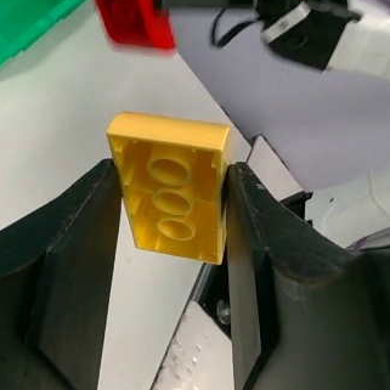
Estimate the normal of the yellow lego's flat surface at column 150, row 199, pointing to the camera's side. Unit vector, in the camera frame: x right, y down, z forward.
(-0.18, 0.79, -0.59)
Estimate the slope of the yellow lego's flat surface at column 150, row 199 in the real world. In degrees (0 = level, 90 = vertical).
87 deg
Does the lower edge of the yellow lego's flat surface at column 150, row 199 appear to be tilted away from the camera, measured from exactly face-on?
yep
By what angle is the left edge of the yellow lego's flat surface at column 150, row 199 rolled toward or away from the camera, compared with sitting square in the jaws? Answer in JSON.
{"direction": "away", "degrees": 11}
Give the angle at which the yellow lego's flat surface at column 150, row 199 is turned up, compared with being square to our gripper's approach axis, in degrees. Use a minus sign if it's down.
7
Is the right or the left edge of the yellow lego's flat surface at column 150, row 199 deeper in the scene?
the left edge
